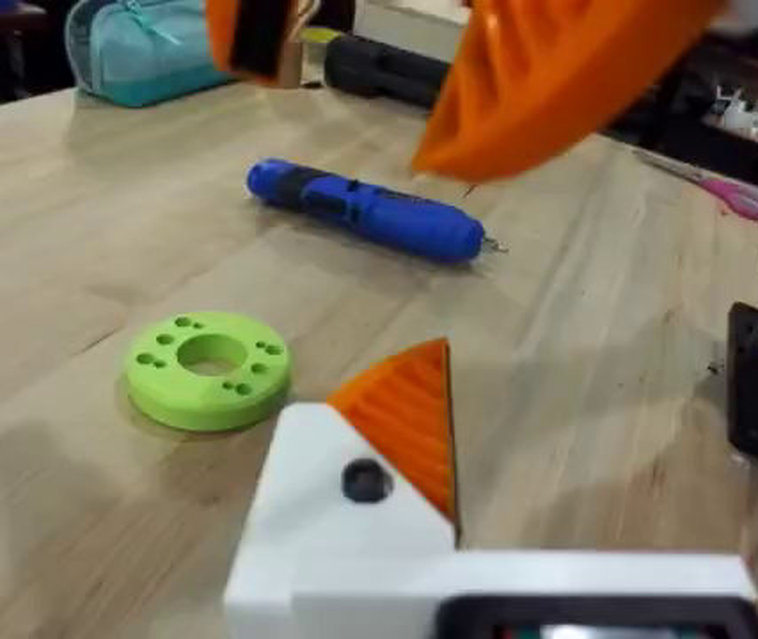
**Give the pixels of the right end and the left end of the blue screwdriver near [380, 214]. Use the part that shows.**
[503, 253] and [249, 172]

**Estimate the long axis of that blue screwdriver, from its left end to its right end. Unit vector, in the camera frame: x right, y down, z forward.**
[0.92, 0.31, -0.23]

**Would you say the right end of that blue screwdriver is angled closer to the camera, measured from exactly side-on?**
yes

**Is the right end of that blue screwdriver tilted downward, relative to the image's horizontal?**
yes

